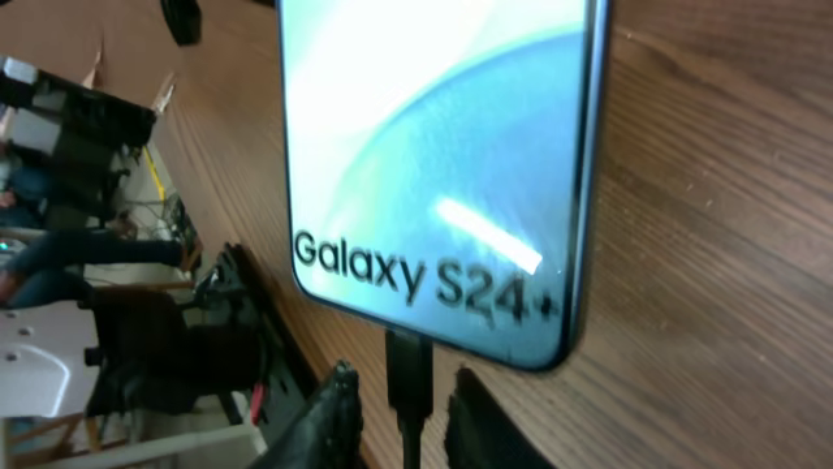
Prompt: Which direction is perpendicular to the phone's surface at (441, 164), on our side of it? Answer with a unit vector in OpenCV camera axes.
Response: [-0.56, 0.13, -0.82]

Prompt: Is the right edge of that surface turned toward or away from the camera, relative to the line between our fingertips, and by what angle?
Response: toward by 34 deg

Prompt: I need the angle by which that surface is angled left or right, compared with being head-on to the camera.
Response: left by 30 deg

